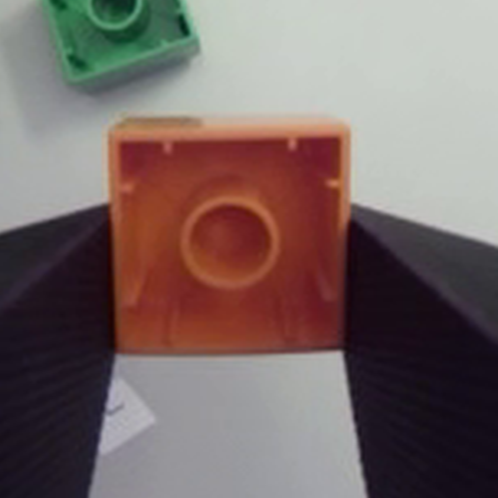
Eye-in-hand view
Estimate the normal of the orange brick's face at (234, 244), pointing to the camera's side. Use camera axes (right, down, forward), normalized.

[0.05, 0.27, -0.96]

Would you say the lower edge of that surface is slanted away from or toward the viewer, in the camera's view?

away from the viewer

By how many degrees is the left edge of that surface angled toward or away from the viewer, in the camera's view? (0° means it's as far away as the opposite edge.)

toward the viewer by 2°

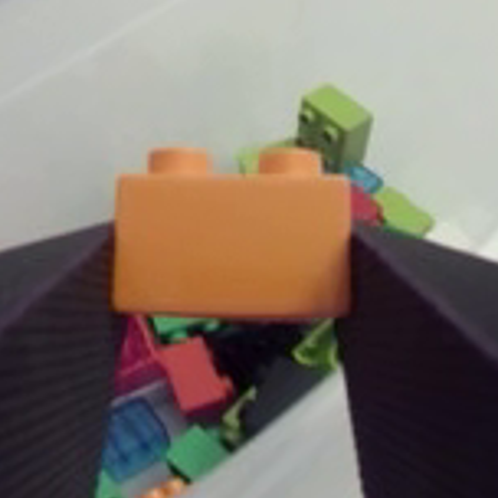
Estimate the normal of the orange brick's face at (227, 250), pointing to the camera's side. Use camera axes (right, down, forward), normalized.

[0.00, 0.03, -1.00]

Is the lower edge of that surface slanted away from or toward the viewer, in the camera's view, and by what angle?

away from the viewer by 2°

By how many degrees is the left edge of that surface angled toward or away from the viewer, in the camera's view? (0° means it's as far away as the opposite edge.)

away from the viewer by 1°

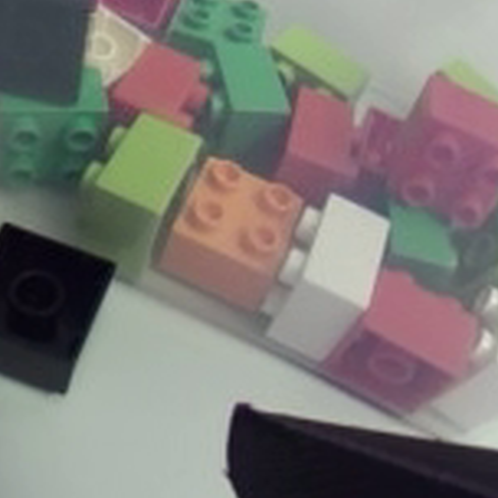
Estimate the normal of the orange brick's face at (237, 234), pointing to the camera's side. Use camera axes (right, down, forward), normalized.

[-0.30, 0.75, -0.59]

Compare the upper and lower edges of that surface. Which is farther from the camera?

the lower edge

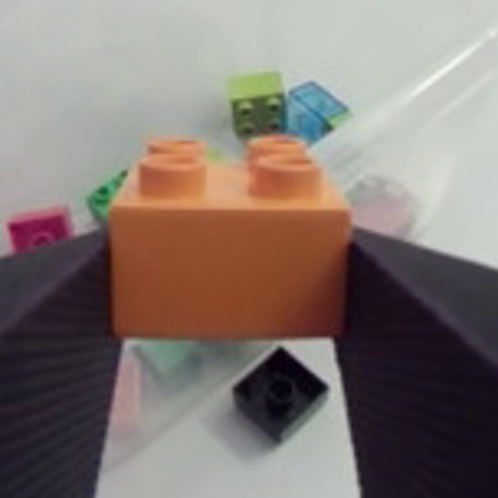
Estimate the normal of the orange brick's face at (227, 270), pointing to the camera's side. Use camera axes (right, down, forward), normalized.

[0.04, 0.38, -0.92]

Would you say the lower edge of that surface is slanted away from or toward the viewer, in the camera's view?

away from the viewer

